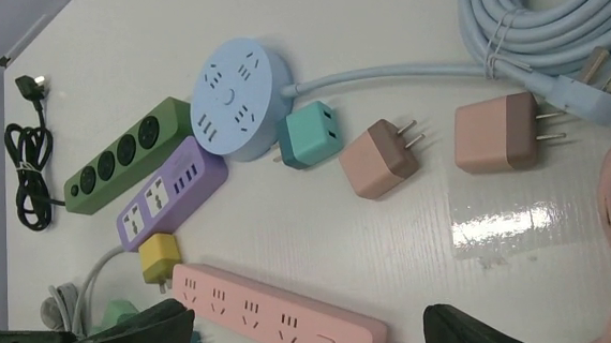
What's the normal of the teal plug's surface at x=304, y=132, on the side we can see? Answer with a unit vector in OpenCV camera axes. x=-0.55, y=-0.20, z=-0.81
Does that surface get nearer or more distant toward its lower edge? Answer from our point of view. Nearer
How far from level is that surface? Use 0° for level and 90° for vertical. 3 degrees
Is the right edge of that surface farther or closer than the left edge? Closer
